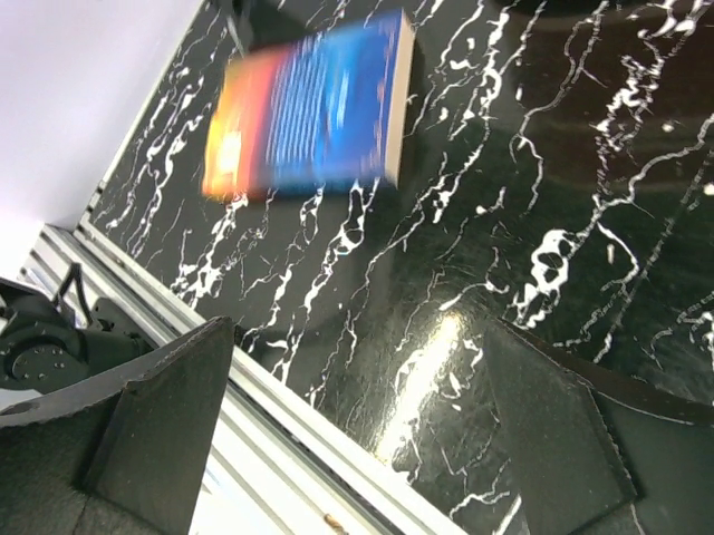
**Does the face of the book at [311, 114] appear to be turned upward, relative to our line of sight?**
Yes.

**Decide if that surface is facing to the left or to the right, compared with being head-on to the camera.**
Left.

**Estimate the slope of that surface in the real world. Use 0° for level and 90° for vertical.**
5 degrees.

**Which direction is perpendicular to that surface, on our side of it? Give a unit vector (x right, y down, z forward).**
(-0.45, -0.18, -0.88)

